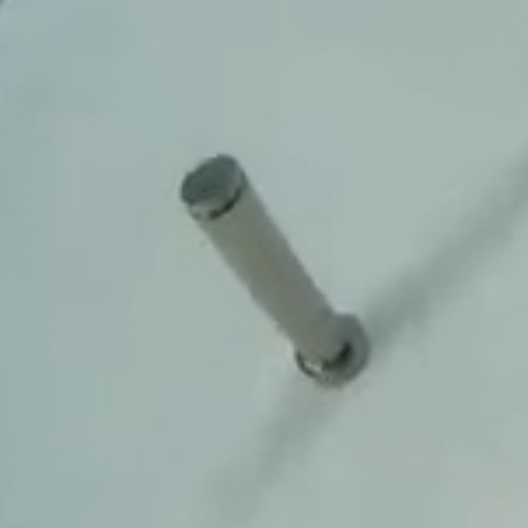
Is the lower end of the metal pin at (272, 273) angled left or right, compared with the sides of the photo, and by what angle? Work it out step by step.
Ends: lower (353, 377); upper (198, 165)
Result: 36 degrees right
